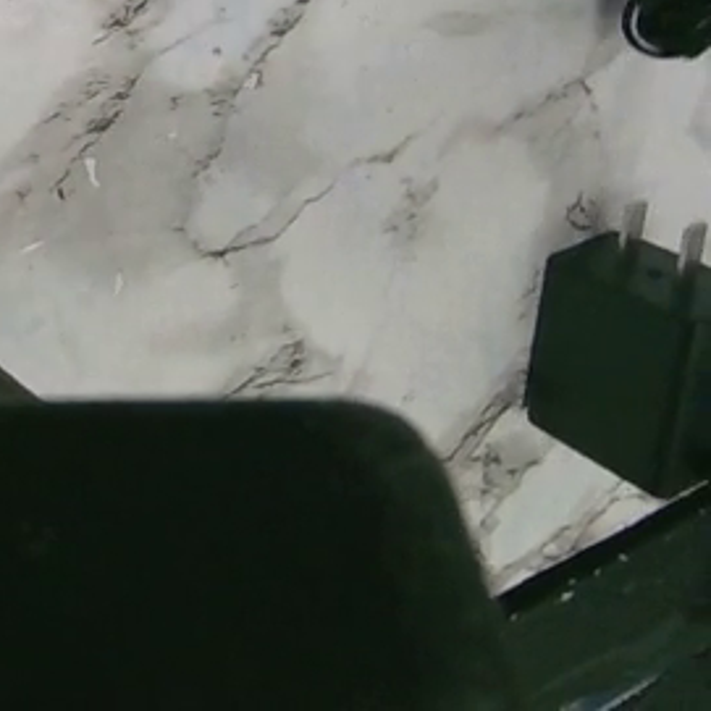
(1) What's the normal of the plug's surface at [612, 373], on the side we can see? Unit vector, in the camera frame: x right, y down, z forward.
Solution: x=-0.54, y=0.48, z=-0.69
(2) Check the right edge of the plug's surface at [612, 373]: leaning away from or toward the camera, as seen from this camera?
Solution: Toward the camera.
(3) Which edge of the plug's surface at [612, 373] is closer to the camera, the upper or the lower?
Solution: The upper edge.
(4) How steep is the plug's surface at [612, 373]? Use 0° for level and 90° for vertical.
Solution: 77 degrees.
